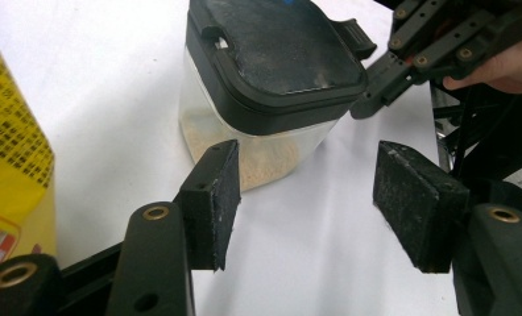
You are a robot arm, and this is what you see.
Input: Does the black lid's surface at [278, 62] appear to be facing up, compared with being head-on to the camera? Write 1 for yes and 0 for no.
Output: 1
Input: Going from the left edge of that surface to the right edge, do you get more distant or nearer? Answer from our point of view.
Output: more distant
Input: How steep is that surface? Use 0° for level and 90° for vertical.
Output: 3°
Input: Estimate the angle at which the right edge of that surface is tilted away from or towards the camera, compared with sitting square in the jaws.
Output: away from the camera by 18°
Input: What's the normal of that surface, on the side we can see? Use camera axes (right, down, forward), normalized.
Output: (0.26, -0.46, -0.85)
